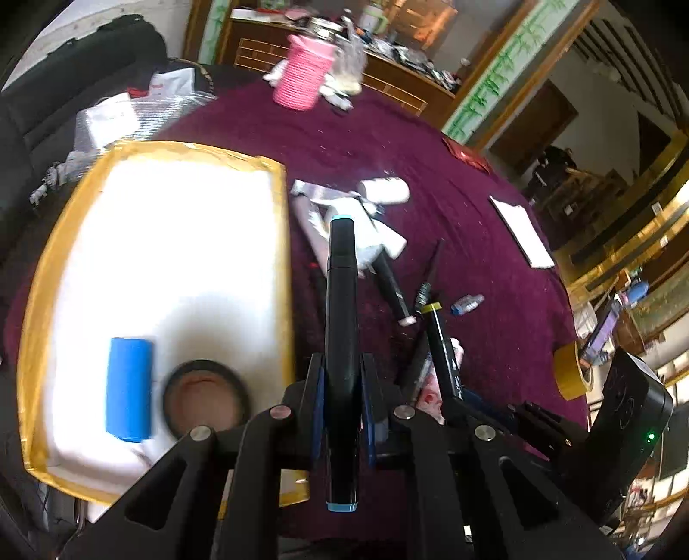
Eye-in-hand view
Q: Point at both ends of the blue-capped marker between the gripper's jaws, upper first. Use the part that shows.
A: <340, 215> and <344, 512>
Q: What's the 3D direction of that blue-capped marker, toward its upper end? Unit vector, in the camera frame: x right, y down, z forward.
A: x=-0.02, y=-0.87, z=0.50
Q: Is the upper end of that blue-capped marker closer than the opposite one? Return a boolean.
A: False
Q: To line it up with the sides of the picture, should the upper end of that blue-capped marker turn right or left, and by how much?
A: Turn it 1° right.
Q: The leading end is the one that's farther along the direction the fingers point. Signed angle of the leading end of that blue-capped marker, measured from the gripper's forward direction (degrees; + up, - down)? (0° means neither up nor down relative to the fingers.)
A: 47
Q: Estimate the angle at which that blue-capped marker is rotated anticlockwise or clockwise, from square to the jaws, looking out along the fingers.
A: 1° anticlockwise.
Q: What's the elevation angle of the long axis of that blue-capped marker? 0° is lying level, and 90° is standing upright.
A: 3°.
